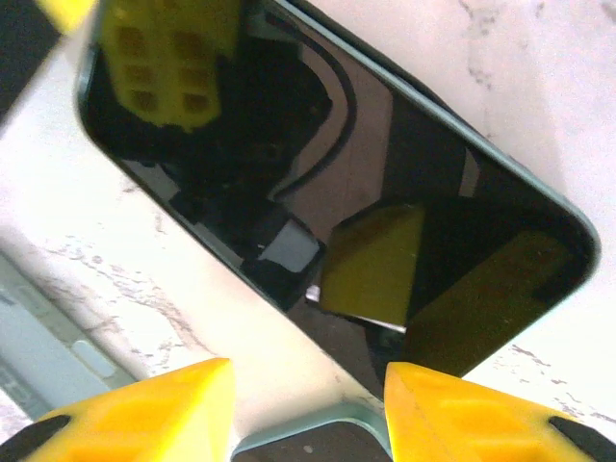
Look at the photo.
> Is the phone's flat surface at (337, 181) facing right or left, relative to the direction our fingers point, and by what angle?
22° left
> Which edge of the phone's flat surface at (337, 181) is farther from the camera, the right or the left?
left
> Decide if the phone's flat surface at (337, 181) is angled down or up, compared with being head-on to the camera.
down
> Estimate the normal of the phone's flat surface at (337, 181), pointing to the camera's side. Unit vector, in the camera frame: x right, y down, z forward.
(-0.38, 0.26, -0.89)
